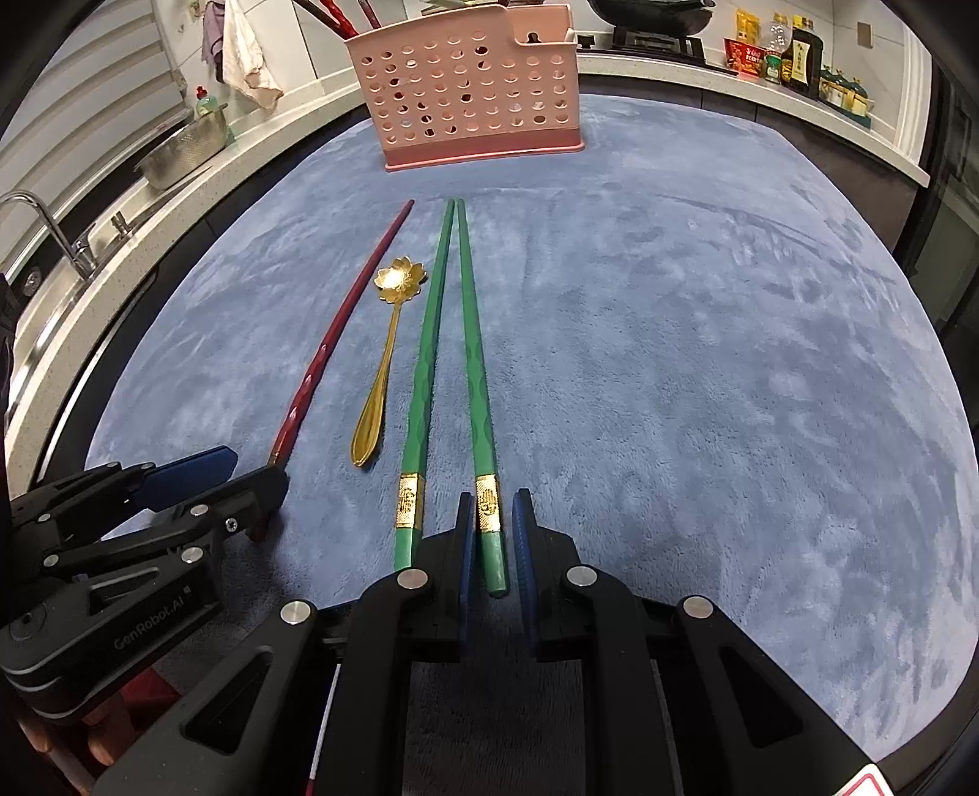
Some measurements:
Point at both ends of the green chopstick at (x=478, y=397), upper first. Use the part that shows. (x=461, y=198) and (x=497, y=597)
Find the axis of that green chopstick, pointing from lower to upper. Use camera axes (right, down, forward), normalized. [-0.09, -0.81, 0.57]
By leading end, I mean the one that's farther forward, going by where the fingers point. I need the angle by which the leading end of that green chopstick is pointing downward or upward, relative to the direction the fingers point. 42 deg up
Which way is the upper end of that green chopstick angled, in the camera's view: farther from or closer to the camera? farther
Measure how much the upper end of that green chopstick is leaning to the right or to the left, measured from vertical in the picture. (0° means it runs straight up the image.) 5 deg left
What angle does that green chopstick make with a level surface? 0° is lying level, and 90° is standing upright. 1 deg
